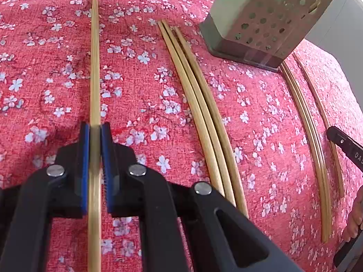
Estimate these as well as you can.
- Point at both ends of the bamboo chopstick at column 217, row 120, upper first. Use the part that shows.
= column 175, row 26 and column 243, row 218
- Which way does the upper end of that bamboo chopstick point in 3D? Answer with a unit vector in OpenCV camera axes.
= (-0.27, -0.91, 0.31)
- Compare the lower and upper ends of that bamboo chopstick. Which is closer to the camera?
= lower
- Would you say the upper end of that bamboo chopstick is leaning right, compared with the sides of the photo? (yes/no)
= no
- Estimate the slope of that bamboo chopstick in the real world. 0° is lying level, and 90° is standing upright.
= 1°
